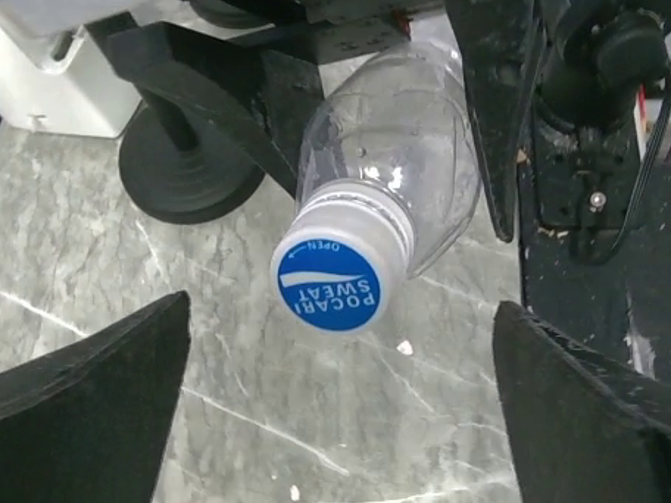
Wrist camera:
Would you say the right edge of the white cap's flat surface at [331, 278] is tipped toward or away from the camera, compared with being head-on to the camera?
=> Toward the camera.
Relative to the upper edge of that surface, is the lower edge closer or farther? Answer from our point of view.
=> Farther.
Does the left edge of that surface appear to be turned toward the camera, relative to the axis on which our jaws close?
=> No.
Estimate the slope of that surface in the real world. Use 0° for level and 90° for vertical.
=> 48°.
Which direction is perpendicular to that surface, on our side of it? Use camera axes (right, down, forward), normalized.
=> x=-0.29, y=0.42, z=-0.86
